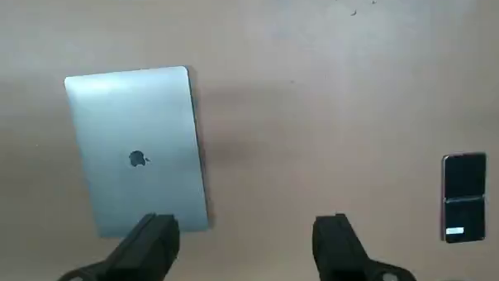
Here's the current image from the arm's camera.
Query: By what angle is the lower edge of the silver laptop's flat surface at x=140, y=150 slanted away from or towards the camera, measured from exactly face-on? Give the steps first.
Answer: Normal (right, down, forward): x=-0.08, y=0.25, z=-0.96
Result: away by 17 degrees
